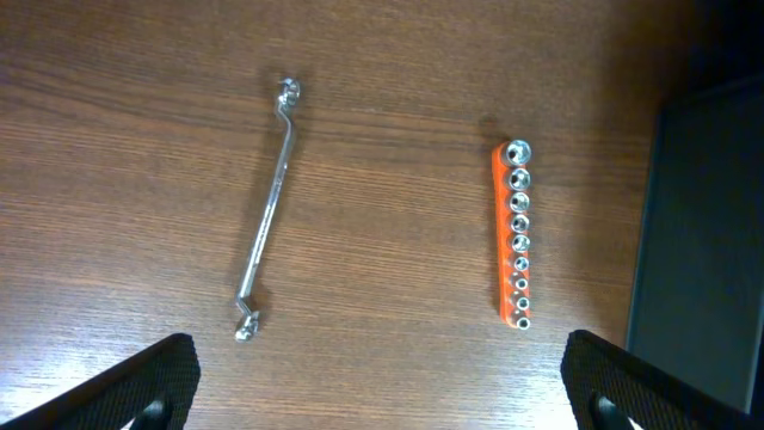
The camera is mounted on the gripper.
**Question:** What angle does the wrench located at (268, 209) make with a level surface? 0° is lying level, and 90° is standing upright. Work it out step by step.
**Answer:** Ends: upper (302, 81); lower (234, 341)
Axis, lower to upper (right, down, forward): [0.27, -0.96, -0.04]
Up: [0.07, 0.05, -1.00]
Result: 0 degrees

